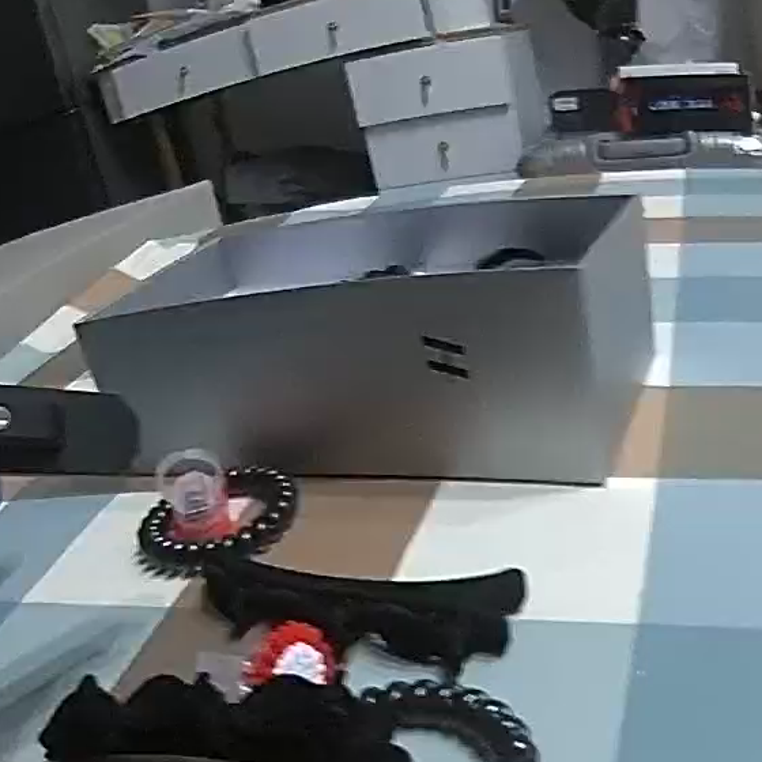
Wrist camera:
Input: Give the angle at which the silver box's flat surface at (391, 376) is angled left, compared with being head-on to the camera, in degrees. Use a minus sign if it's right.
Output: 26
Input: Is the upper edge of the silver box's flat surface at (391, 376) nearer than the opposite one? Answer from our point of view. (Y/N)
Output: Y
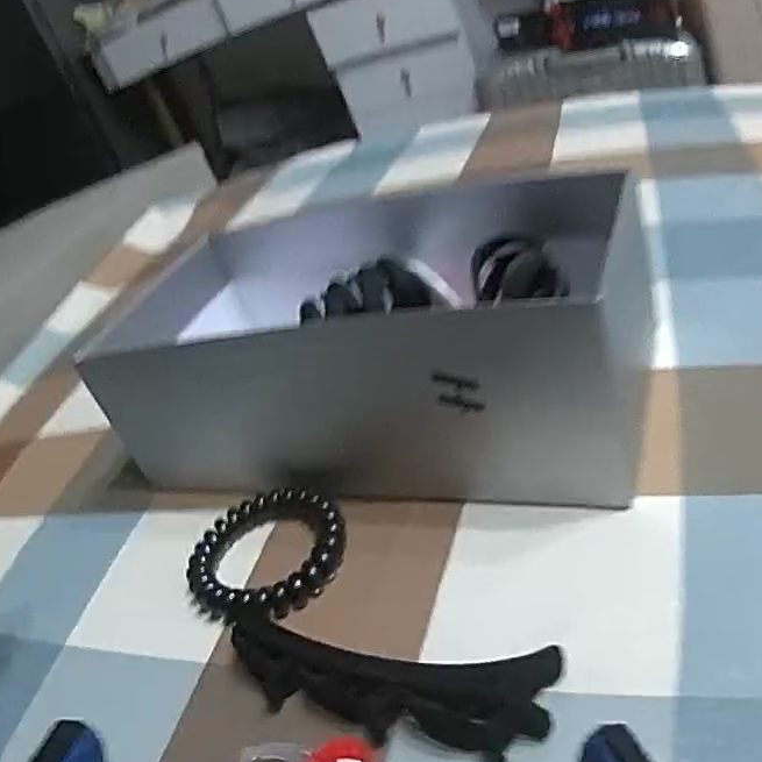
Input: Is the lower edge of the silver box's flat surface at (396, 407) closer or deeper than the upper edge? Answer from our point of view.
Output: deeper
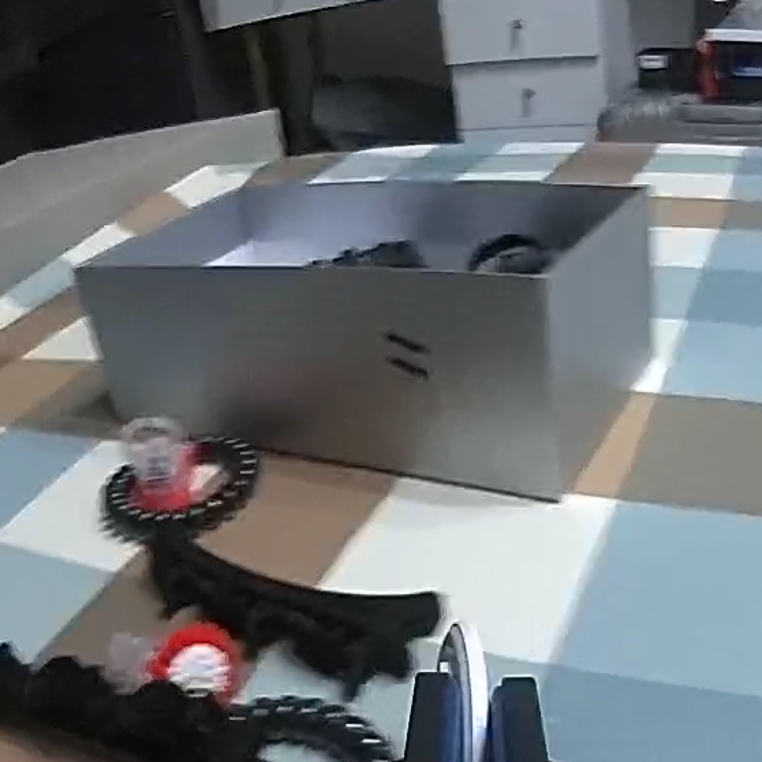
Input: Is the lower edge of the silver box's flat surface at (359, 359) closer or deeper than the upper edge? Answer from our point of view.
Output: deeper
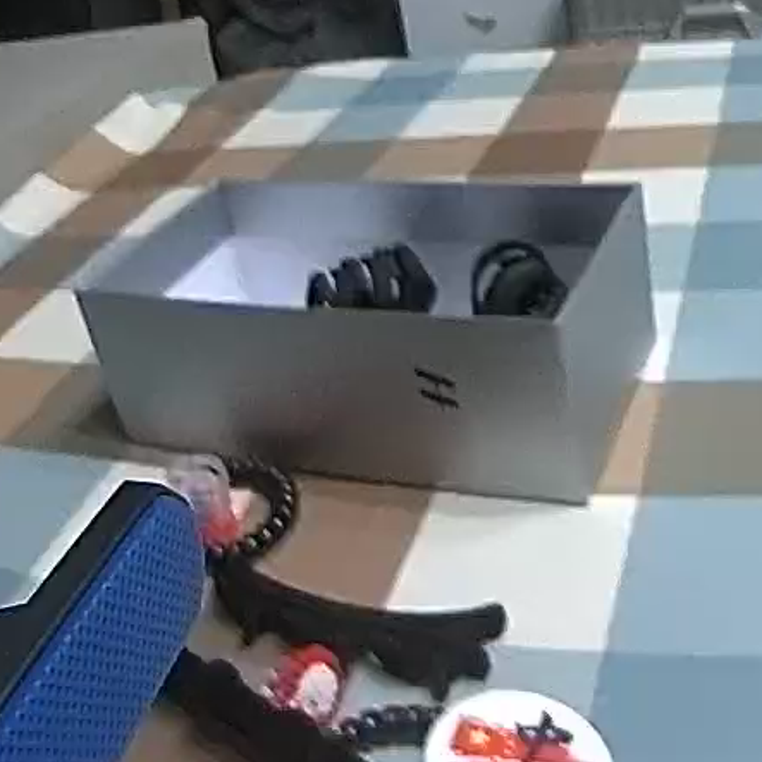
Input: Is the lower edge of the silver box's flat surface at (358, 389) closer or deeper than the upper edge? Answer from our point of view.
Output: deeper
